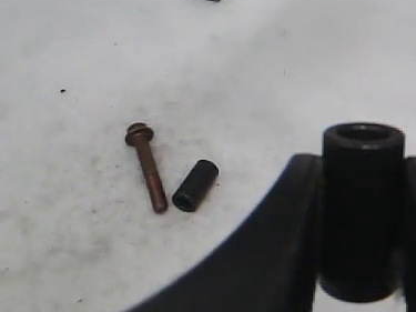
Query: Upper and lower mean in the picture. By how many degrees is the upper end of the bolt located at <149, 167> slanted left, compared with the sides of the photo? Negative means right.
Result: 17
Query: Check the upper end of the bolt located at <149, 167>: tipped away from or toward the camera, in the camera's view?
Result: Away.
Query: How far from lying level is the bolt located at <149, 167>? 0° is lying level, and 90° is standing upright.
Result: 3°.
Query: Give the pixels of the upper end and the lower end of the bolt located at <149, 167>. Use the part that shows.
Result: <135, 123> and <162, 212>
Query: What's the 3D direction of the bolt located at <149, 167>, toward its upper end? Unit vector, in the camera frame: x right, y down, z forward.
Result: x=-0.31, y=-0.75, z=0.59
